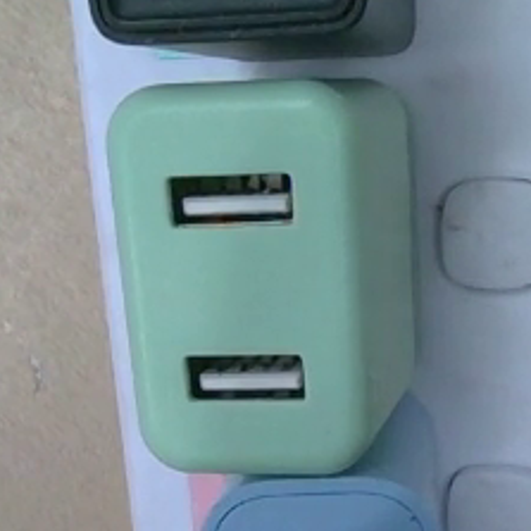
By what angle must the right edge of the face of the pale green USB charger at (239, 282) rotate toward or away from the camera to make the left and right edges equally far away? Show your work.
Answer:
Normal (right, down, forward): [-0.19, 0.13, -0.97]
Result: turn it 12 degrees away from the camera
